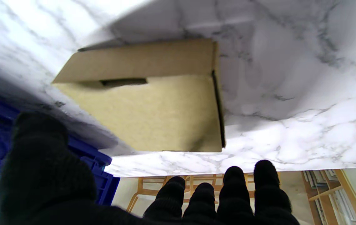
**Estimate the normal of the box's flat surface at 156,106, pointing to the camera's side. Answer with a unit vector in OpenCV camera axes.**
(-0.15, 0.82, -0.56)

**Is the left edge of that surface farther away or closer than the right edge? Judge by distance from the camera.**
Farther away.

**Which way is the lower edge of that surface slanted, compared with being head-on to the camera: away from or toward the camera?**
Away from the camera.

